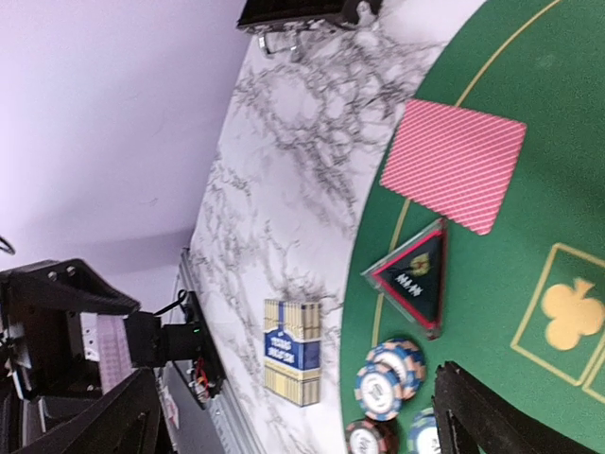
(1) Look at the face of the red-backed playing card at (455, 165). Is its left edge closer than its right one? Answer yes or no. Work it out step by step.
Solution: Normal (right, down, forward): [-0.82, -0.09, -0.57]
Result: no
